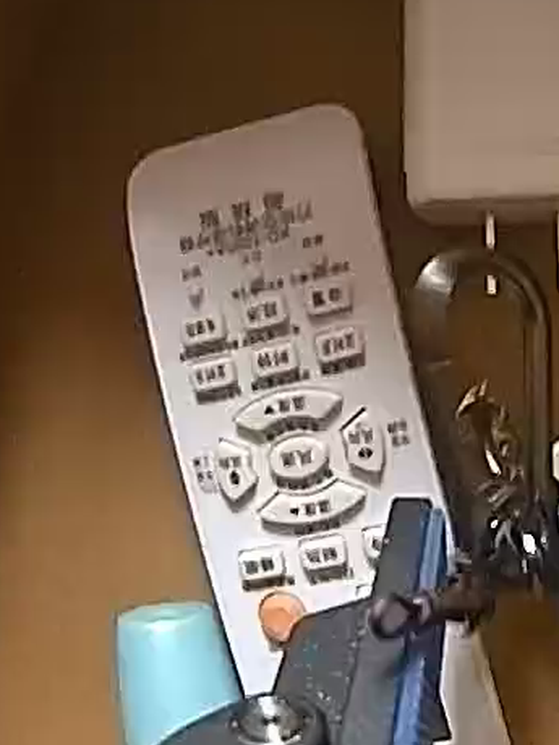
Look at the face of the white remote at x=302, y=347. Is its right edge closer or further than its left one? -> Closer
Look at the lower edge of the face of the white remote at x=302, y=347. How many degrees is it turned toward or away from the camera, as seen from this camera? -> Away from the camera by 1 deg
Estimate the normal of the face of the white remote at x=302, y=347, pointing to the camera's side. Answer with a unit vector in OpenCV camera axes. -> [-0.27, 0.04, -0.96]
